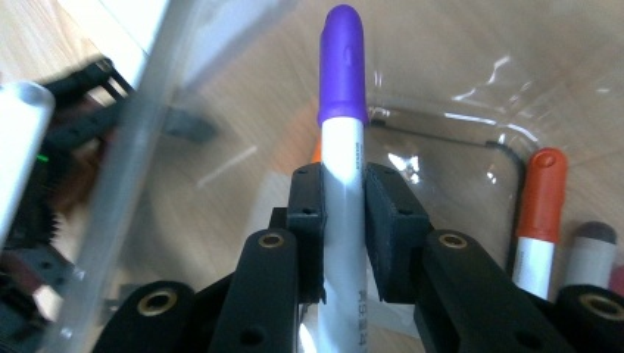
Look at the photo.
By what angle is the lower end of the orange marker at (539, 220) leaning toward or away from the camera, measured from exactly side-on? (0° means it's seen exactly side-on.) toward by 7°
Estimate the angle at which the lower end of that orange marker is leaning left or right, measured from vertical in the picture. left by 9°
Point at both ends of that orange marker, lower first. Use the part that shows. (528, 294) and (550, 147)
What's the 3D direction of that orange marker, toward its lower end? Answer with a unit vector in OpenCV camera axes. (-0.23, 0.96, -0.12)
